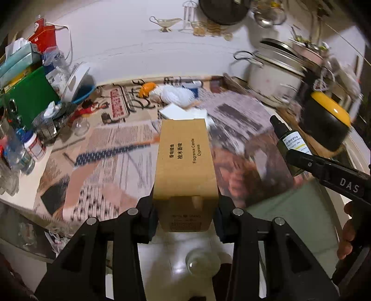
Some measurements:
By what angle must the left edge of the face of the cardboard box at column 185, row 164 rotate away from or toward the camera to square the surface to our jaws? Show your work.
Normal (right, down, forward): [-0.01, -0.67, -0.75]
Line between the fingertips: [1.00, 0.01, 0.01]
Result: turn it 1° toward the camera

